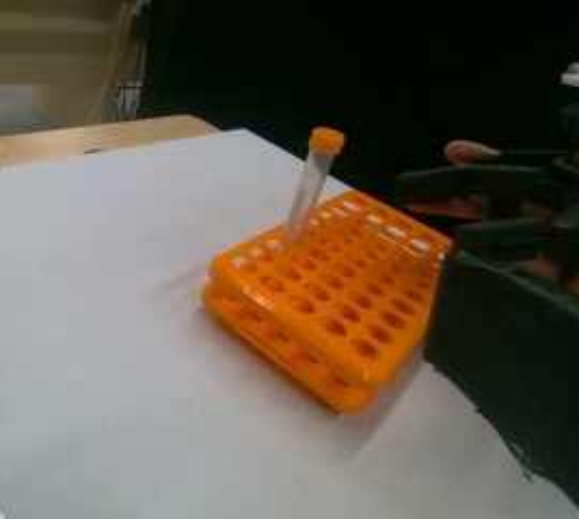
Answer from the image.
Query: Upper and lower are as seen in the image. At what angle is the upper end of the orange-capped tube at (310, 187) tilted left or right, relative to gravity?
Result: 5° left.
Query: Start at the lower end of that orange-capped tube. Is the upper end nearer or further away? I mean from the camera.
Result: Nearer.
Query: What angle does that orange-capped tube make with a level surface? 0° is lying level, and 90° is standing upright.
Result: 85°.
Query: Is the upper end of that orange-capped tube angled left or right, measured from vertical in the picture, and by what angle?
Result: 20° right.
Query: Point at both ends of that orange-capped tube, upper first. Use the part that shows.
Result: (331, 128) and (290, 242)
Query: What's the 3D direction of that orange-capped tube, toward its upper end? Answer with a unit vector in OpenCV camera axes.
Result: x=0.29, y=-0.82, z=-0.49
